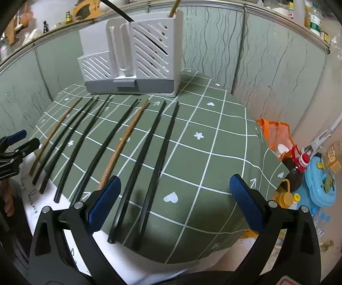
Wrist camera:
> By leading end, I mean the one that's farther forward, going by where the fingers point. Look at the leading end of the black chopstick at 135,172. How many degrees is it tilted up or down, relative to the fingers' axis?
Up by 35 degrees
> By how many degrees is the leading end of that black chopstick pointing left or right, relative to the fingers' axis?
Right by 14 degrees
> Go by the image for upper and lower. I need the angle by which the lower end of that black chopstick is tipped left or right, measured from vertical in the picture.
Left by 21 degrees
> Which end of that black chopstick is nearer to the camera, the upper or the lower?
Lower
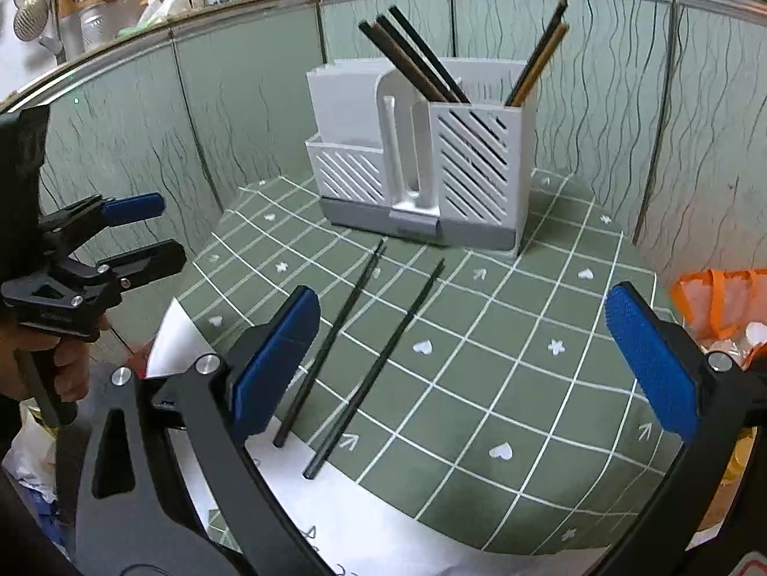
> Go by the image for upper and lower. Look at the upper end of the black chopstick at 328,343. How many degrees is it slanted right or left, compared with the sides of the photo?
Right by 28 degrees
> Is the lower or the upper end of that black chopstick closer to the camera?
Lower
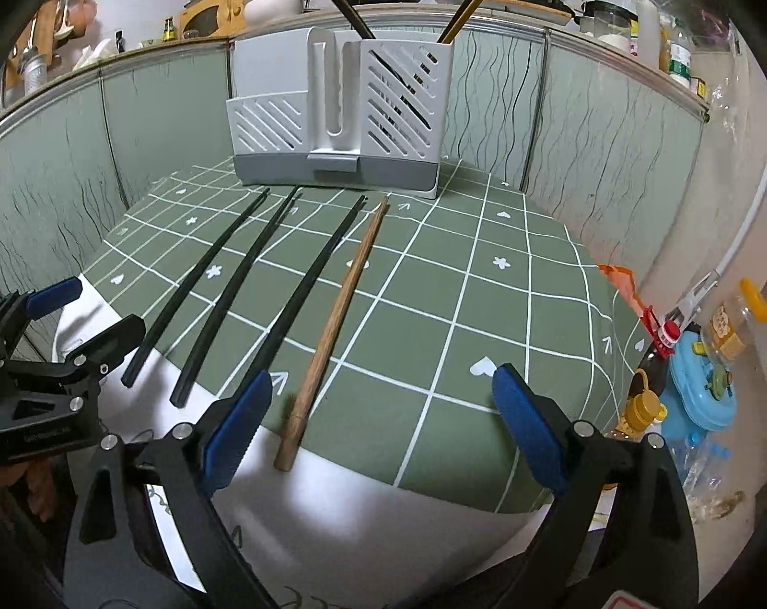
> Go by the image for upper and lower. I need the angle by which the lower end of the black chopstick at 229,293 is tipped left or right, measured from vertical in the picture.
Left by 30 degrees
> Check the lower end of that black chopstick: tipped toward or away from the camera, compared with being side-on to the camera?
Toward
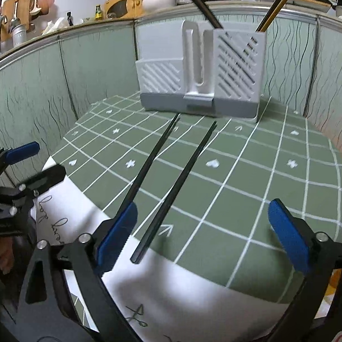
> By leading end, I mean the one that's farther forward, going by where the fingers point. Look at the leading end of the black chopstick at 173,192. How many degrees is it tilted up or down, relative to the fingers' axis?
Up by 27 degrees
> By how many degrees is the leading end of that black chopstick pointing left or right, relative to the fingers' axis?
Right by 22 degrees
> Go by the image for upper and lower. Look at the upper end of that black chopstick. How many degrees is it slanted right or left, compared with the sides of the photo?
Right by 30 degrees
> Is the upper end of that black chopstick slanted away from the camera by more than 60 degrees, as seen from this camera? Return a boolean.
False
